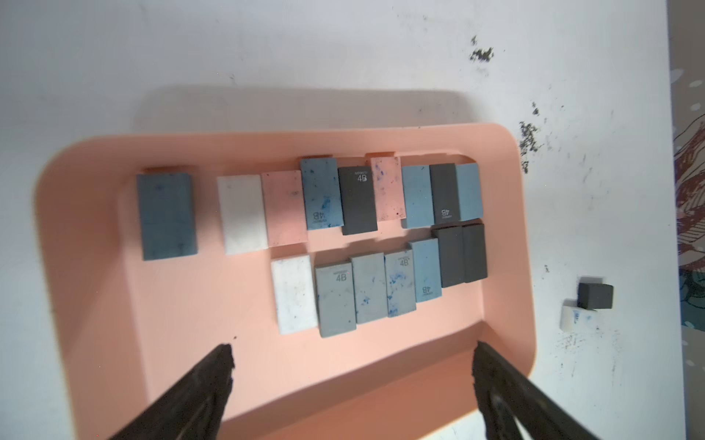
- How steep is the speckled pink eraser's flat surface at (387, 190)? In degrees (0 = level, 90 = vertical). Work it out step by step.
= Normal (right, down, forward): (0.35, 0.01, -0.94)
Up: (0.34, 0.02, -0.94)
Result: 1 degree
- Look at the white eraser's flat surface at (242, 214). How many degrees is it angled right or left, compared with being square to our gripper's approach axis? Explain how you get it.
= Normal (right, down, forward): (0.33, 0.01, -0.95)
Fingers: (-0.01, -0.47, 0.88)
Result: 21 degrees right
